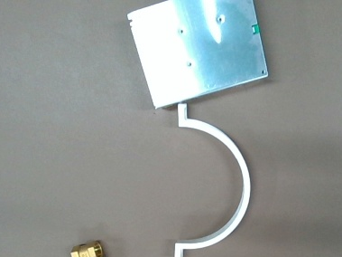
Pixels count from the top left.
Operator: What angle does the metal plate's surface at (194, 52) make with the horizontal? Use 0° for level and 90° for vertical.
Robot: 0 deg
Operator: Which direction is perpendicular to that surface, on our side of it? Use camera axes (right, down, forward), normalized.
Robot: x=-0.14, y=0.04, z=-0.99
